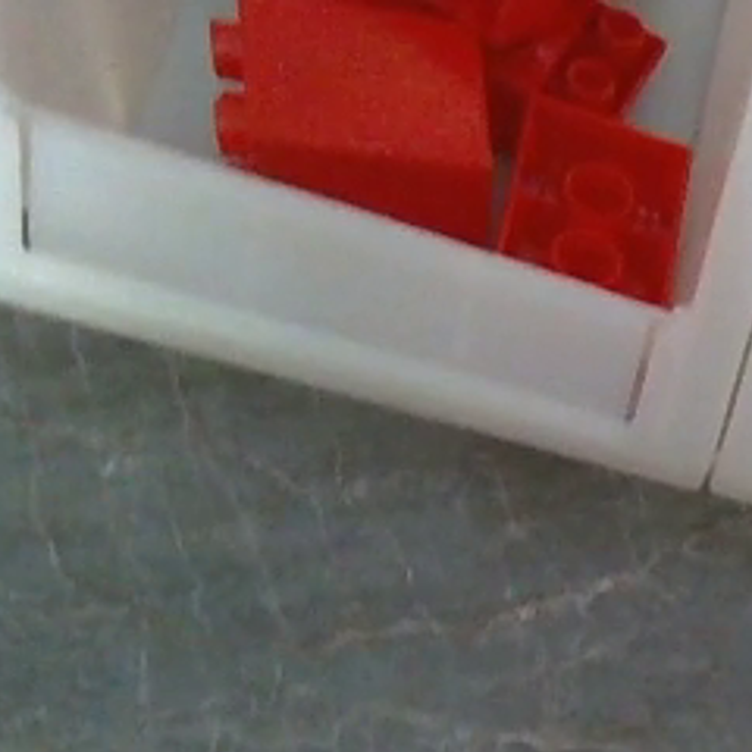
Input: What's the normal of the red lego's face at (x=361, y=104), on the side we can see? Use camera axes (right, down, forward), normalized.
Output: x=-0.02, y=-0.52, z=-0.85
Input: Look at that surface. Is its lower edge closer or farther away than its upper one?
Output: closer
